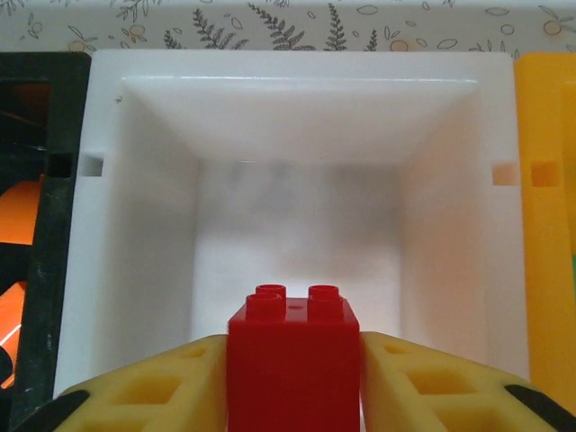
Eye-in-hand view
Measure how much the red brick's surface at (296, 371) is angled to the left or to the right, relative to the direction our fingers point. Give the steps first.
Normal (right, down, forward): (-0.05, -0.06, -1.00)
Fingers: (0.00, -0.42, 0.91)
Result: 3° to the left.

